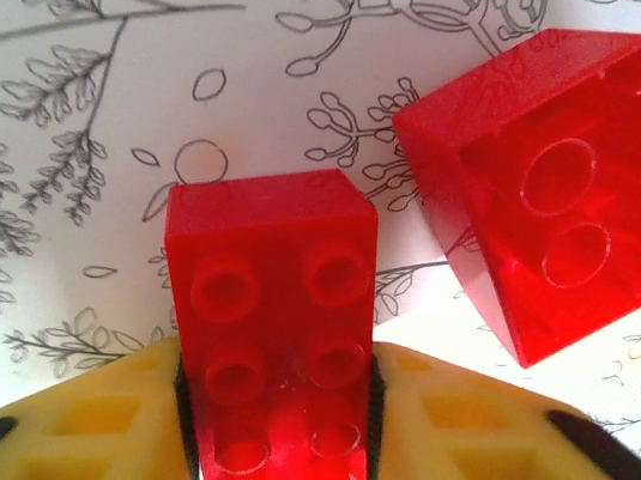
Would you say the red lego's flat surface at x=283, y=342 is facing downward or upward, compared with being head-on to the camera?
Down.

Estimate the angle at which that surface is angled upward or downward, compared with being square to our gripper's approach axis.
5° up.

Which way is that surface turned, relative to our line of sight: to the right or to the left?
Right.

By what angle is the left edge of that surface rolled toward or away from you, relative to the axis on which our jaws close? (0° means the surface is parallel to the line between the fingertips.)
7° toward.

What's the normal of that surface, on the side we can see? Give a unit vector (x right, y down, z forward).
(0.21, 0.44, -0.87)

